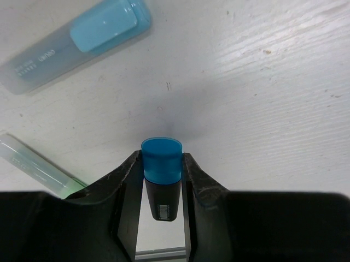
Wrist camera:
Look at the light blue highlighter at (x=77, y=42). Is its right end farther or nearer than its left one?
Nearer.
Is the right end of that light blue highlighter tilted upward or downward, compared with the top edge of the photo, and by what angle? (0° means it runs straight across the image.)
28° up.
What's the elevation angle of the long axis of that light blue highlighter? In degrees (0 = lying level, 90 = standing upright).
4°.
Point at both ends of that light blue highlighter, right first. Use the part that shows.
(x=146, y=6) and (x=2, y=83)
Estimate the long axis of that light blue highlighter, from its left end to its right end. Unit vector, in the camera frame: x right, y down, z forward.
x=0.90, y=-0.24, z=-0.36
